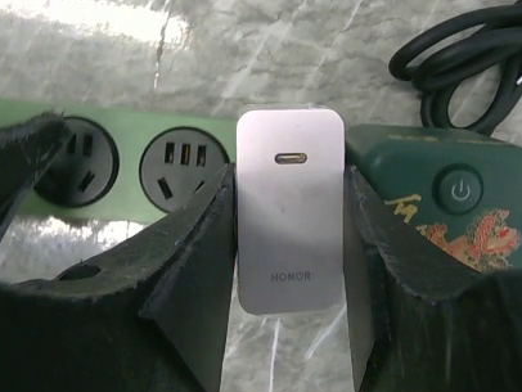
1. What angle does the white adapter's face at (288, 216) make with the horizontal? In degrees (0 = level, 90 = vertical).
5°
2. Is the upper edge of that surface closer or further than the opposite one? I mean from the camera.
closer
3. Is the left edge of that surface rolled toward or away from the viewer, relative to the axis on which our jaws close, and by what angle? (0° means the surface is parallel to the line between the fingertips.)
toward the viewer by 5°
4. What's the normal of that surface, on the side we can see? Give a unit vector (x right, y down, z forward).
x=-0.01, y=0.21, z=-0.98
